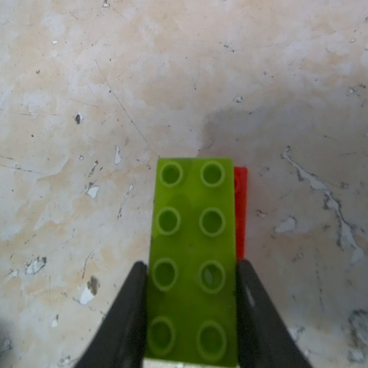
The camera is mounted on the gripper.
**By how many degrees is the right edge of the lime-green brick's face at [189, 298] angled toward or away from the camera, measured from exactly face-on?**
toward by 3°

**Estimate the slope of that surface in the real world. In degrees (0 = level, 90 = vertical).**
10°

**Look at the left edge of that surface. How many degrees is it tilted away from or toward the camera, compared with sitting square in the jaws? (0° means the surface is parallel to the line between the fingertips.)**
away by 4°

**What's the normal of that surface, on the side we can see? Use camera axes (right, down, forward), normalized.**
(-0.07, -0.11, -0.99)

